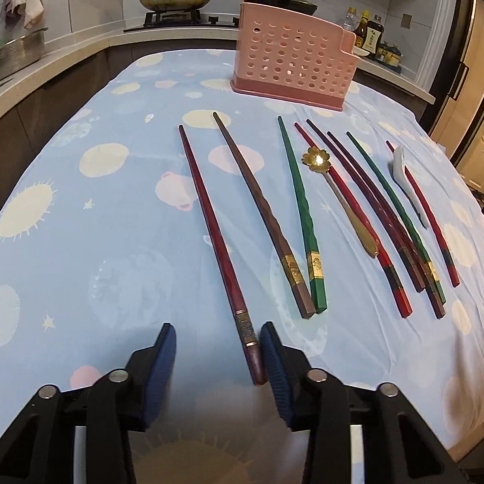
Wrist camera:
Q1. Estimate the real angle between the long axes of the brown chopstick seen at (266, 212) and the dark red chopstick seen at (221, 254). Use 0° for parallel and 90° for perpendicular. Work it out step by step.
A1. Ends: upper (213, 112); lower (310, 317)
Axis, lower to upper (right, down, forward): x=-0.28, y=-0.79, z=0.54
Other ends: upper (179, 125); lower (262, 384)
Other axis, lower to upper: x=-0.30, y=-0.80, z=0.52
Result: 2 deg

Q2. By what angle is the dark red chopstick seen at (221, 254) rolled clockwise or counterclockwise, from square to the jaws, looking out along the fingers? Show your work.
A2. Ends: upper (179, 125); lower (262, 384)
Axis, lower to upper (right, down, forward): x=-0.30, y=-0.80, z=0.52
Fingers: x=-0.11, y=-0.18, z=0.98
Result: 20 deg CCW

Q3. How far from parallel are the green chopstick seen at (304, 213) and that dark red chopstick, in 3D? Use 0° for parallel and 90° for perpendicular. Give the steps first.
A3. Ends: upper (278, 116); lower (320, 312)
Axis, lower to upper (right, down, forward): x=0.01, y=-0.80, z=0.60
Other ends: upper (179, 125); lower (262, 384)
Other axis, lower to upper: x=-0.30, y=-0.80, z=0.52
Result: 19 deg

